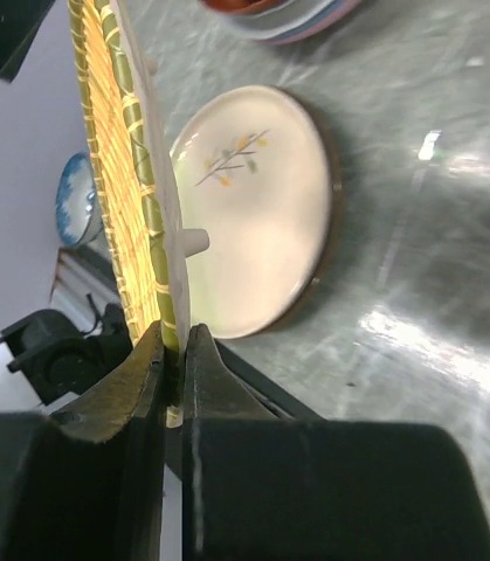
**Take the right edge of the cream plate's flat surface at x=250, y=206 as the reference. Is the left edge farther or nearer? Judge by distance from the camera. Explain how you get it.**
Normal (right, down, forward): [-0.71, -0.05, -0.70]
Result: farther

